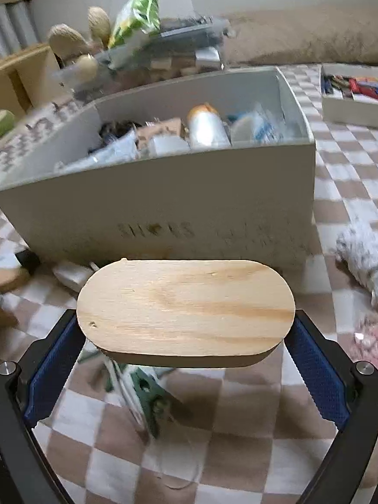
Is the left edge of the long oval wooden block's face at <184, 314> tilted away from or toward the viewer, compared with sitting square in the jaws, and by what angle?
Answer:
2° away.
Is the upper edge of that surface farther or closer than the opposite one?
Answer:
Farther.
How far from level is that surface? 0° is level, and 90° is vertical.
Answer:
13°.
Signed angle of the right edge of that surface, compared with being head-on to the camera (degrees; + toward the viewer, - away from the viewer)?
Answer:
2
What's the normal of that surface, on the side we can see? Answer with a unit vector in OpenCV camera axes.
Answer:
(-0.02, -0.62, -0.79)
